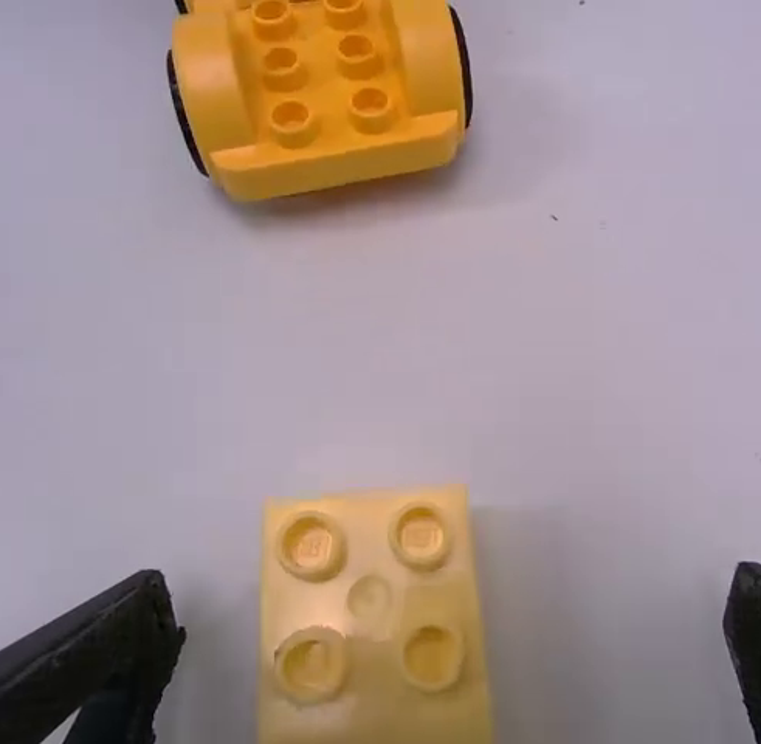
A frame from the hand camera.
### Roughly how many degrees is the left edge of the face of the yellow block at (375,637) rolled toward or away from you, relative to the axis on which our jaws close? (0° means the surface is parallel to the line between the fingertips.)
6° toward

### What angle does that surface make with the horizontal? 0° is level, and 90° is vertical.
5°

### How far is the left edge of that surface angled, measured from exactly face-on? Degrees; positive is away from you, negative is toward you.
1

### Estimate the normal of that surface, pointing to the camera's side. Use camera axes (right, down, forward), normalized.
(-0.01, -0.40, -0.92)

